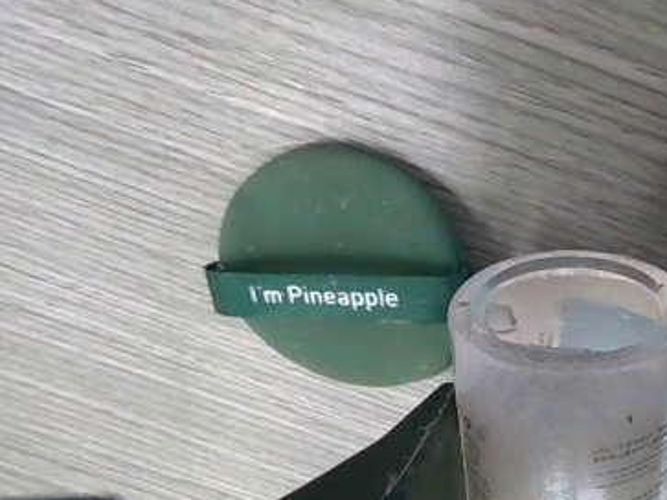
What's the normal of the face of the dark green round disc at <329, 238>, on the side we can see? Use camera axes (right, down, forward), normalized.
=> x=-0.42, y=0.06, z=-0.90
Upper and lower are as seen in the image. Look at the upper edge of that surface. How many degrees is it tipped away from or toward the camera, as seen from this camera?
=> toward by 3°
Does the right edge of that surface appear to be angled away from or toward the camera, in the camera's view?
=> toward
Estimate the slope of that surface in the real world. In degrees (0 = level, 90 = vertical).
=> 22°
